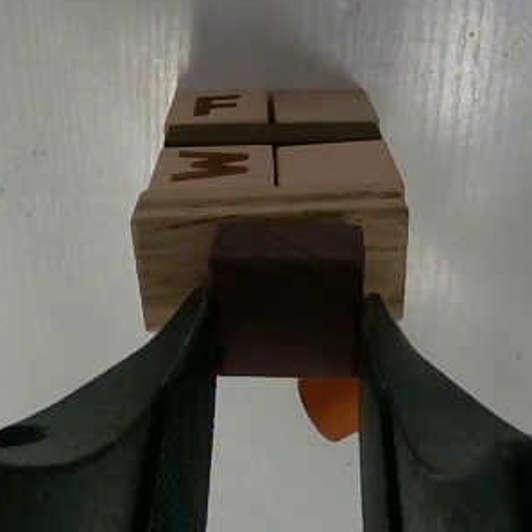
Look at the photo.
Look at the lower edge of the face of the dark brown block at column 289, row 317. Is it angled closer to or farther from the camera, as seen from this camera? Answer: Farther from the camera
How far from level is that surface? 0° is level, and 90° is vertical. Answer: 6 degrees
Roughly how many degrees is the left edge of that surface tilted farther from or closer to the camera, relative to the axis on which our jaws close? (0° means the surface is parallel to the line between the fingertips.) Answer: 1 degree farther from the camera
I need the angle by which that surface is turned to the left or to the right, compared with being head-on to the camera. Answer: 4 degrees to the left
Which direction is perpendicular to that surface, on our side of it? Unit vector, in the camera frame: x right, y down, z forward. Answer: x=-0.09, y=0.50, z=-0.86
